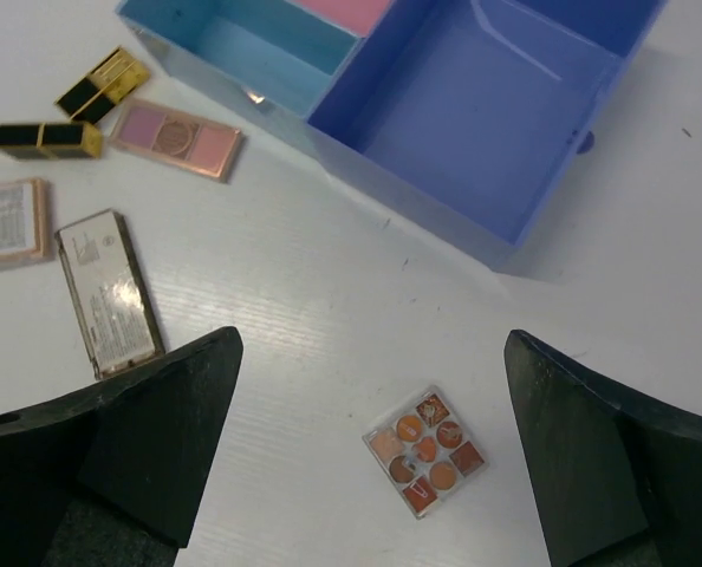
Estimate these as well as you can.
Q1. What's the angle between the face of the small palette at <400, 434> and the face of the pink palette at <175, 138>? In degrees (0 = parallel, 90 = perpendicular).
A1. 0°.

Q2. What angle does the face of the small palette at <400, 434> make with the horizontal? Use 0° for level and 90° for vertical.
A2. 1°.

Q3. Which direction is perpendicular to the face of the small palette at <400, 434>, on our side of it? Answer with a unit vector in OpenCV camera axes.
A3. [-0.12, -0.17, -0.98]

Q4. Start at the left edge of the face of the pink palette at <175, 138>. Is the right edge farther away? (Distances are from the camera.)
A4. Nope.

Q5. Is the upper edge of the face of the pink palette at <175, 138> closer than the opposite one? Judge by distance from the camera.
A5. Nope.

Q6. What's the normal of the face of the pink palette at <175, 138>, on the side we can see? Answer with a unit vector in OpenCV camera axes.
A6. [-0.12, -0.17, -0.98]

